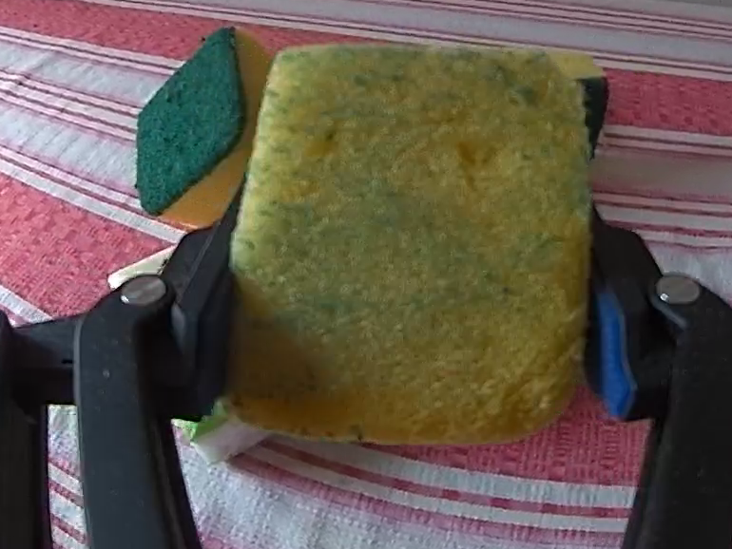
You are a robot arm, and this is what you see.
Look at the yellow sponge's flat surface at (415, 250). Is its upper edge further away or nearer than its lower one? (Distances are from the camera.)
further away
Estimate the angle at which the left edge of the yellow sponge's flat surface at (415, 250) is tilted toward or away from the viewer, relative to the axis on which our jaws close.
3 deg away
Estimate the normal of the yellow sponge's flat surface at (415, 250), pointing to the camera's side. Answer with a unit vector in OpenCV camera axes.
(-0.11, -0.13, -0.98)
